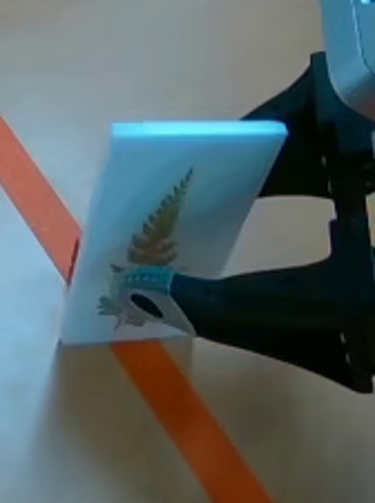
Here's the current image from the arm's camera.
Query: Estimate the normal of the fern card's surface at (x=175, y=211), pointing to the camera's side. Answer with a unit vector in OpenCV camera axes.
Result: x=0.24, y=0.77, z=-0.59
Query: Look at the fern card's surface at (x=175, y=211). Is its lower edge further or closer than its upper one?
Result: further
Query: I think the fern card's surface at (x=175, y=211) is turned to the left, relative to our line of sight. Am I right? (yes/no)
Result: no
